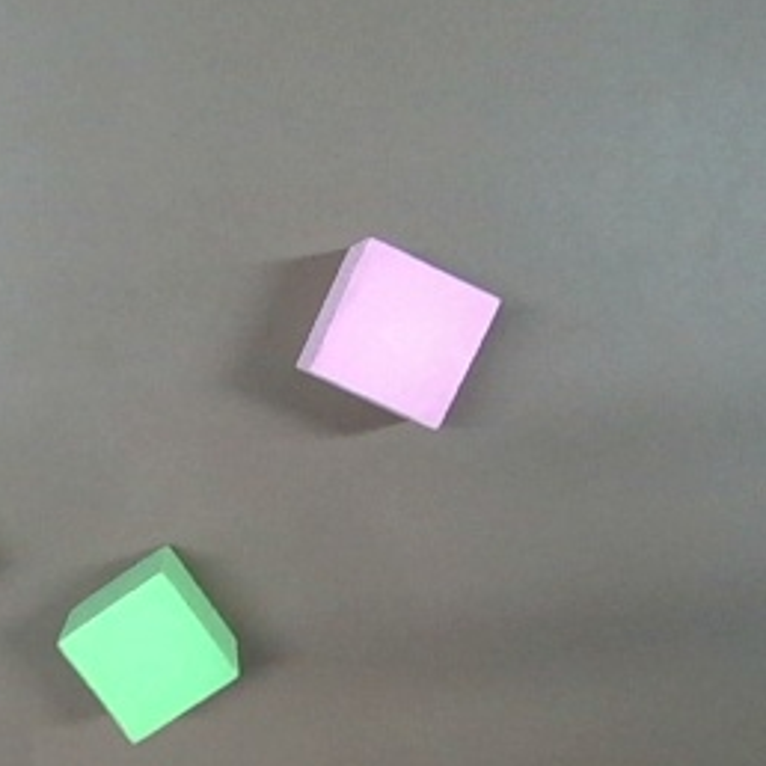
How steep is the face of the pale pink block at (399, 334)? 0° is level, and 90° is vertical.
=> 2°
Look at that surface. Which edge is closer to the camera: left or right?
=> the left edge
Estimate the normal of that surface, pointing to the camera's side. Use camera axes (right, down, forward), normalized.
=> x=0.17, y=0.02, z=-0.98
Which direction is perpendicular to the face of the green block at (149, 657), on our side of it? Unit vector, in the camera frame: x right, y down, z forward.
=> x=0.17, y=0.02, z=-0.99
